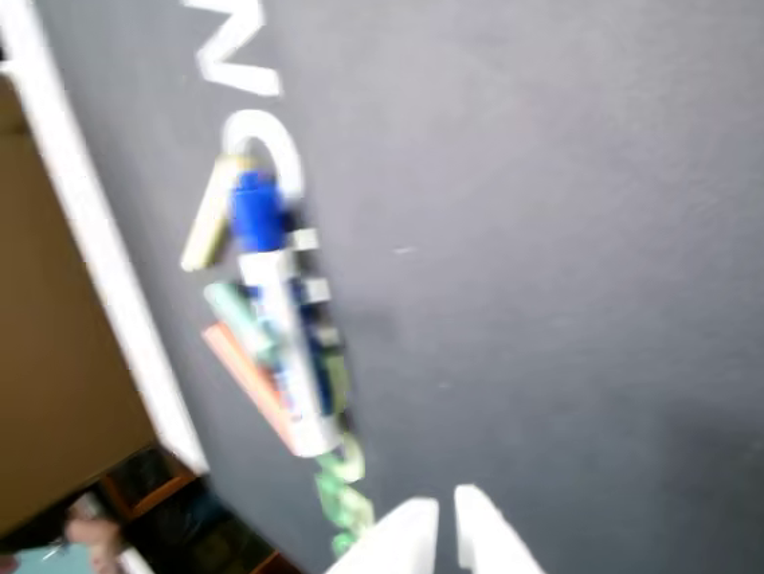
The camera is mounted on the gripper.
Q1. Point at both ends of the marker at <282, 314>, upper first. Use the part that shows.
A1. <245, 171> and <318, 455>

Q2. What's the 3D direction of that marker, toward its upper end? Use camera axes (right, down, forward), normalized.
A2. (-0.16, -0.93, -0.34)

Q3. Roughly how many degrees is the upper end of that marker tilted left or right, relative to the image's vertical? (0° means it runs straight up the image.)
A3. left by 15 deg

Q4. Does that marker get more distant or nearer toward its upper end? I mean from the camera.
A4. nearer

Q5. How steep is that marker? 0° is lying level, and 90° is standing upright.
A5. 1 deg

